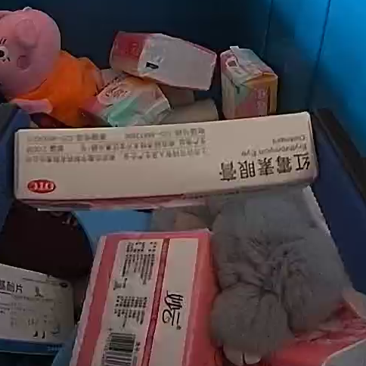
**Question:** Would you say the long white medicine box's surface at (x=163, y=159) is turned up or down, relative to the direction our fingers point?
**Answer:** Up

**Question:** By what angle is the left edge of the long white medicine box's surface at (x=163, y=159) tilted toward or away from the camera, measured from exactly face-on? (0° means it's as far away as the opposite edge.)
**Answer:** 3° toward the camera

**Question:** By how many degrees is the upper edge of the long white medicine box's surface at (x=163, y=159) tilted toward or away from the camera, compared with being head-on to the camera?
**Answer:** 6° away from the camera

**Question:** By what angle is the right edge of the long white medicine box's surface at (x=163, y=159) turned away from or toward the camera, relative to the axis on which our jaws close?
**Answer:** 3° away from the camera

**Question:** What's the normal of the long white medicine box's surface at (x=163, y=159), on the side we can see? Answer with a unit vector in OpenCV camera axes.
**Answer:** x=0.09, y=-0.05, z=-0.99

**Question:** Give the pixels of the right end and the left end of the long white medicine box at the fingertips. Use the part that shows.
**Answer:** (x=314, y=142) and (x=12, y=174)

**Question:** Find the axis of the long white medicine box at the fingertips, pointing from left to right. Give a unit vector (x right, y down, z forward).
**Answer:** x=0.99, y=-0.12, z=0.10

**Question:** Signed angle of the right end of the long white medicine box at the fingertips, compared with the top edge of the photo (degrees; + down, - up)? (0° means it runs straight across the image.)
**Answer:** -6

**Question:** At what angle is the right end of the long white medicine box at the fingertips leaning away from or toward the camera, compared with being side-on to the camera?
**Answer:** 4° away from the camera

